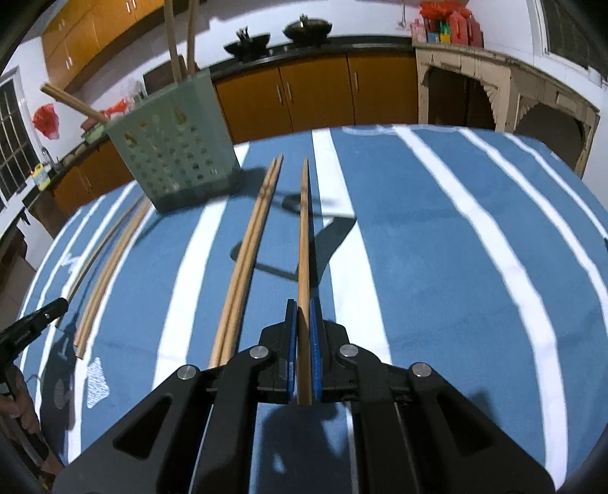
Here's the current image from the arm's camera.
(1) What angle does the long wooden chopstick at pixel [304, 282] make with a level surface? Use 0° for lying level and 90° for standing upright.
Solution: 5 deg
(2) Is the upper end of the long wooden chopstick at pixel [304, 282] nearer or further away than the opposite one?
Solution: further away
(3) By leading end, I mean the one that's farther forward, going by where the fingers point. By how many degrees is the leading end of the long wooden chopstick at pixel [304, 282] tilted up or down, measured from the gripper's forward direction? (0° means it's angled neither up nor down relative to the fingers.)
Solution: 28 deg up
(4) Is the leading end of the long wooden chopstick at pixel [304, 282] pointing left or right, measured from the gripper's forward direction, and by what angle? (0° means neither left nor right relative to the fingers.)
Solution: 0 deg
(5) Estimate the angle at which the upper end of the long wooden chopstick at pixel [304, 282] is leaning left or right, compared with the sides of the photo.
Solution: 0 deg
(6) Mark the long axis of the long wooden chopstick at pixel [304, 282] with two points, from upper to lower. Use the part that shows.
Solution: [304, 158] and [303, 405]
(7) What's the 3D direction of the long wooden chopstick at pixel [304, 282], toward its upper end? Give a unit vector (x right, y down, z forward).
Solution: (0.00, -0.69, 0.73)
